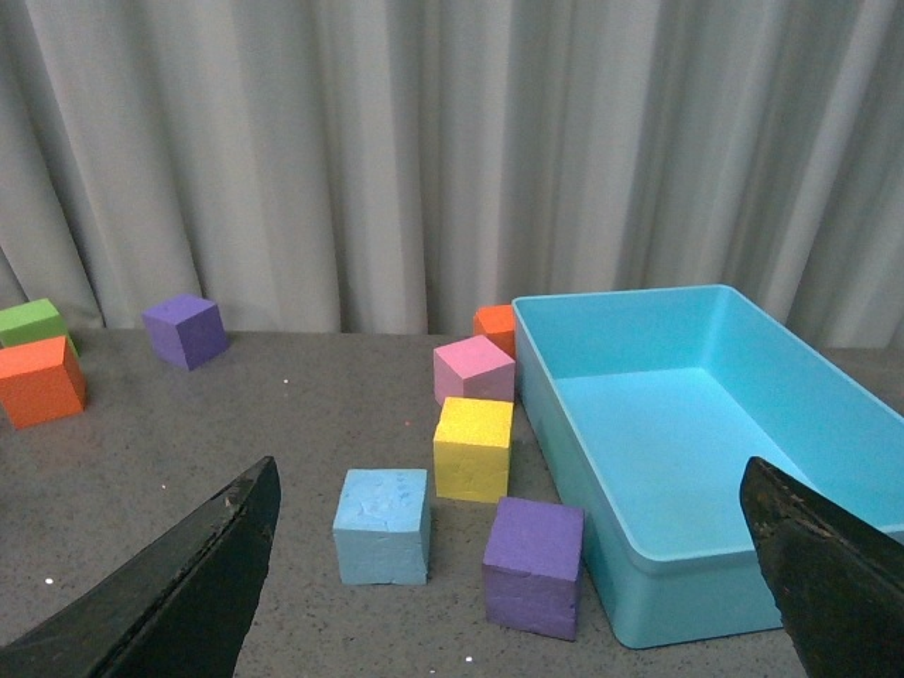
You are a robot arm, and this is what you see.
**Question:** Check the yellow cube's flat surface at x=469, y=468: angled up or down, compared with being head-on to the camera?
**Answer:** down

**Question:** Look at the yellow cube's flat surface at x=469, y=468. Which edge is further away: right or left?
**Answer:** the left edge

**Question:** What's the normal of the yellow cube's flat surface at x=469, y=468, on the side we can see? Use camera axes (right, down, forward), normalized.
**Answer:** (-0.17, 0.53, -0.83)

